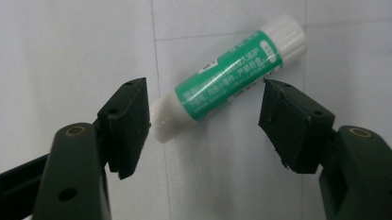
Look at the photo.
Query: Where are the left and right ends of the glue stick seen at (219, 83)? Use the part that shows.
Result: (149, 129) and (301, 28)
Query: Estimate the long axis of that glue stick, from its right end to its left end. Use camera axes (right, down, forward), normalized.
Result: (-0.83, 0.54, 0.16)
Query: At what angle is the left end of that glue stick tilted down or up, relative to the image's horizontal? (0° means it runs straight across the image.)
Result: 34° down
